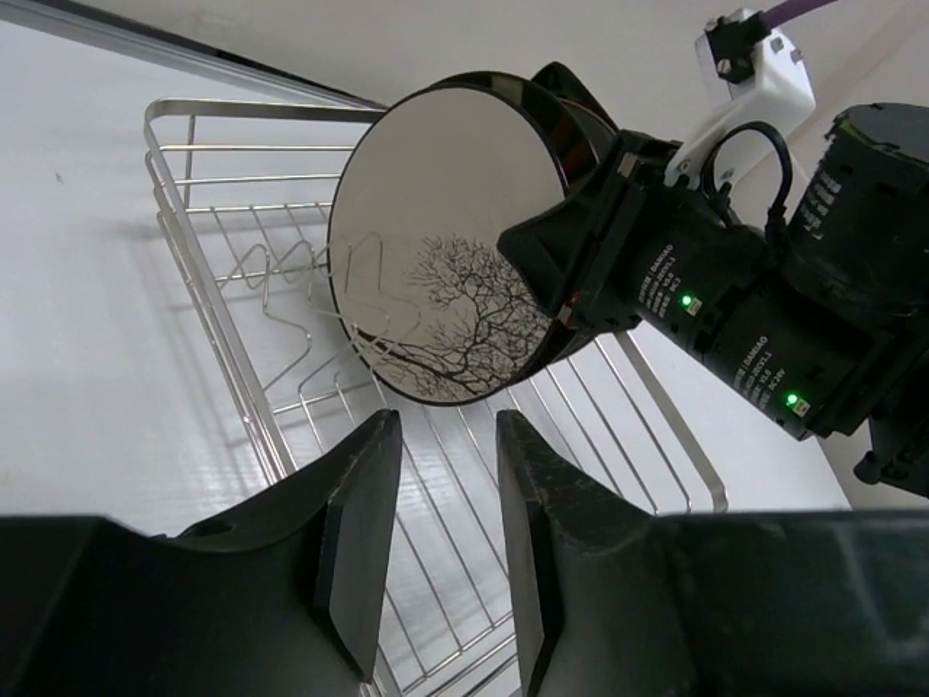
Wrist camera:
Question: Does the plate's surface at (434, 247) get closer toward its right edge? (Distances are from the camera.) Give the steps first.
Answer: Normal (right, down, forward): [-0.55, 0.09, -0.83]
Result: Yes

